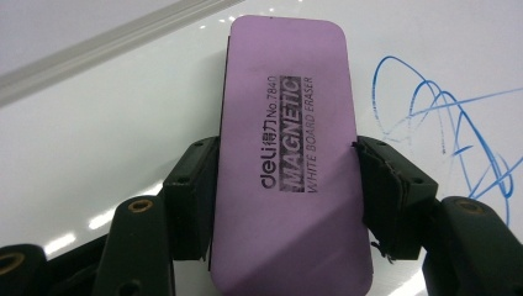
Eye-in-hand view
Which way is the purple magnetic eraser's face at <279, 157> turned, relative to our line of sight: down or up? up
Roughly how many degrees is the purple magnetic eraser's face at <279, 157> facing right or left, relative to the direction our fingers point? right by 5°
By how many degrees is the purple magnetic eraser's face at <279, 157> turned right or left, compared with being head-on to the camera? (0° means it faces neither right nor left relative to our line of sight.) right by 8°
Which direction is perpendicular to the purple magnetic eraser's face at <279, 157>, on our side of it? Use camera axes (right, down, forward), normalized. (0.06, -0.34, -0.94)
